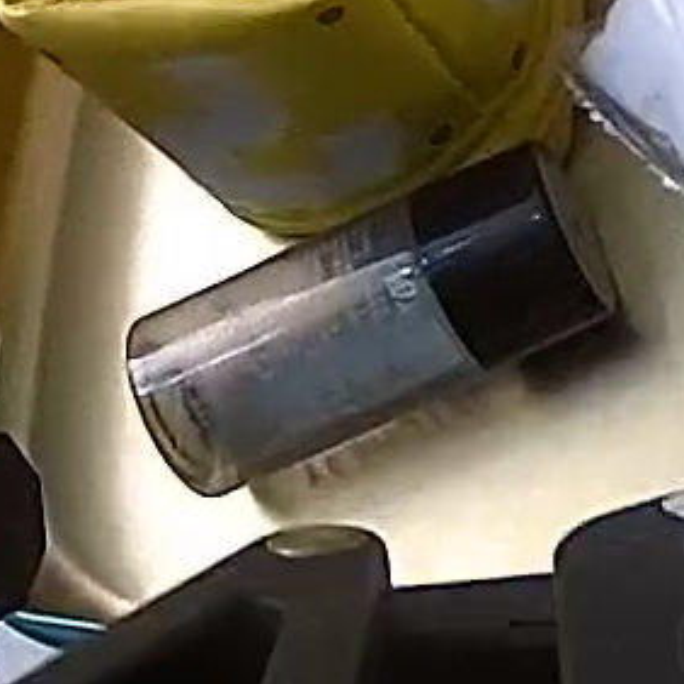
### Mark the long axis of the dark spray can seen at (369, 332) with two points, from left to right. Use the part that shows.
(149, 438) and (593, 226)

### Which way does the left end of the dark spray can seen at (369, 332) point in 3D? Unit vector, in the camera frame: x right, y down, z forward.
[-0.85, 0.40, 0.34]

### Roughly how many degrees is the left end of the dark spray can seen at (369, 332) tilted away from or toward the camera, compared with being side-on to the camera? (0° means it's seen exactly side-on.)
Away from the camera by 19 degrees.

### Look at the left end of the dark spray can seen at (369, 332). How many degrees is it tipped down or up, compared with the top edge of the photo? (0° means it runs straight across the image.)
Down by 26 degrees.

